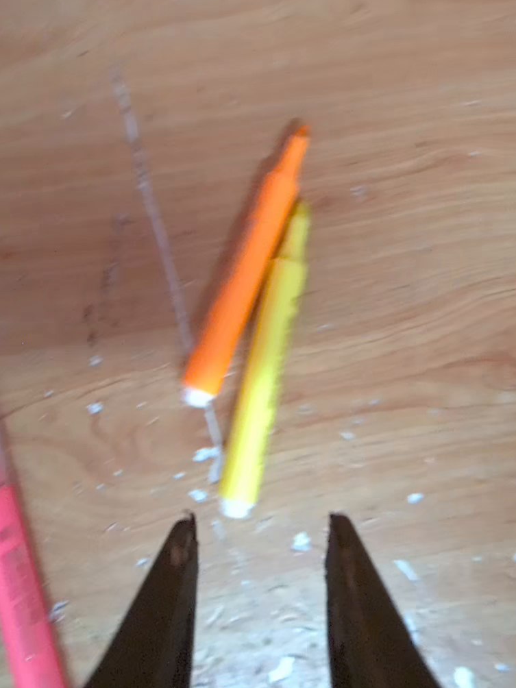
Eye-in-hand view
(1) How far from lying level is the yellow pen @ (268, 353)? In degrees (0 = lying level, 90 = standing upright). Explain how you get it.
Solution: Ends: upper (302, 201); lower (231, 517)
Axis, lower to upper (right, down, forward): [0.24, -0.97, 0.05]
Up: [0.03, -0.03, -1.00]
Result: 1 degree
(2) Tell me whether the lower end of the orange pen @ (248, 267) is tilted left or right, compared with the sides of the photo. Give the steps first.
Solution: Ends: lower (192, 406); upper (305, 126)
Result: left
